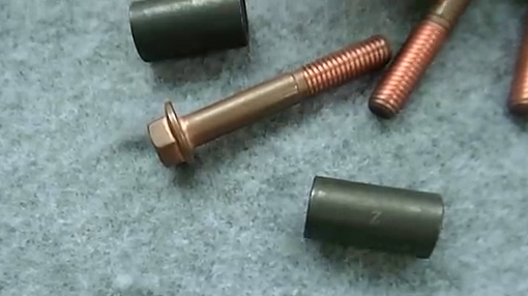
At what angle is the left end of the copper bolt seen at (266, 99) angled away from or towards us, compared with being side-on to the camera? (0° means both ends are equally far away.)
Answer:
12 degrees towards
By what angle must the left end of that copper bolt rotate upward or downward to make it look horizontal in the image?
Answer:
Turn it 24 degrees up
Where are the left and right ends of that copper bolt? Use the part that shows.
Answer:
(154, 147) and (389, 45)
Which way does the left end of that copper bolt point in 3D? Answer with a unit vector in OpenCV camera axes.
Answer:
[-0.91, 0.38, -0.16]
